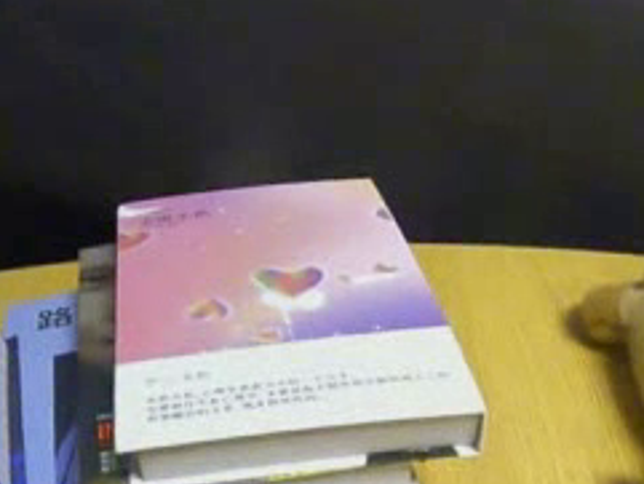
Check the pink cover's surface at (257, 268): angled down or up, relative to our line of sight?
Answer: up
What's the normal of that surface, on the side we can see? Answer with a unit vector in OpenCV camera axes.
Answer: (-0.02, -0.86, -0.51)
